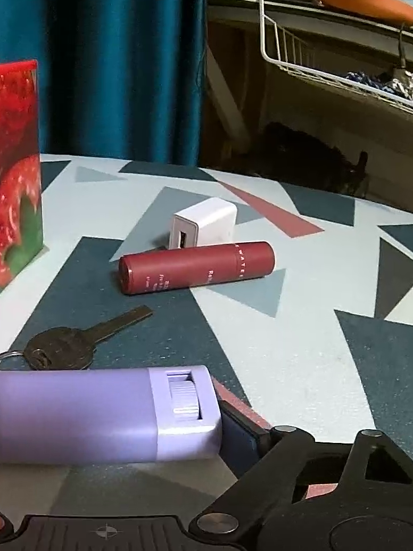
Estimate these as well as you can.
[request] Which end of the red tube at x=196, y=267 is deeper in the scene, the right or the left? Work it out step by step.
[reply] Ends: left x=118, y=278; right x=274, y=256
Axis, right to left (right, down, forward): x=-0.89, y=0.14, z=-0.43
Result: right
